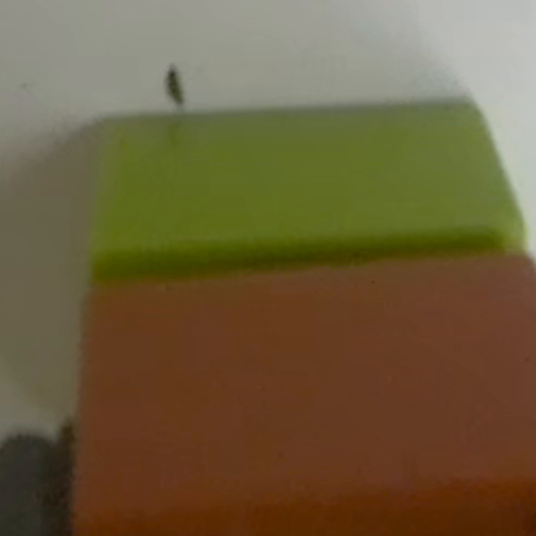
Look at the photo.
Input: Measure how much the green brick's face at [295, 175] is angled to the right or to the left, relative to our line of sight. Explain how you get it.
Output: Normal (right, down, forward): x=-0.02, y=-0.85, z=-0.53
Result: left by 2 deg
